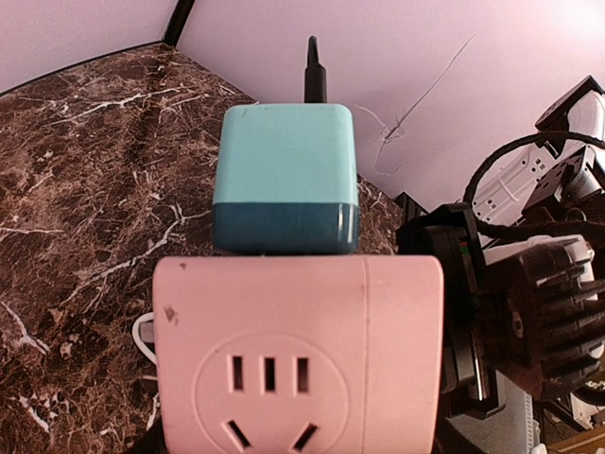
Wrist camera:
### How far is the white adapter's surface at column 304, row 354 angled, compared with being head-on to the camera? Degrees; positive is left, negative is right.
1

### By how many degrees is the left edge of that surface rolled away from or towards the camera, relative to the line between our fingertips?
away from the camera by 1 degree

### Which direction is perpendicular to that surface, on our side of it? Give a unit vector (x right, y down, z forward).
(-0.02, -0.15, -0.99)

